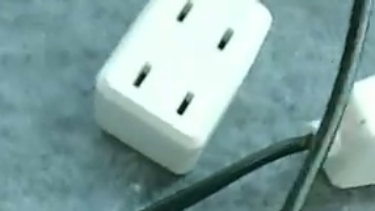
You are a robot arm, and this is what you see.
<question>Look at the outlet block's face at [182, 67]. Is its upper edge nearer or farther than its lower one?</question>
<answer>Farther.</answer>
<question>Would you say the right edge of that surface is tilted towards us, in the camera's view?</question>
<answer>No.</answer>
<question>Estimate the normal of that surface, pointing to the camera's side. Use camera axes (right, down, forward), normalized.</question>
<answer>x=0.20, y=-0.48, z=-0.85</answer>
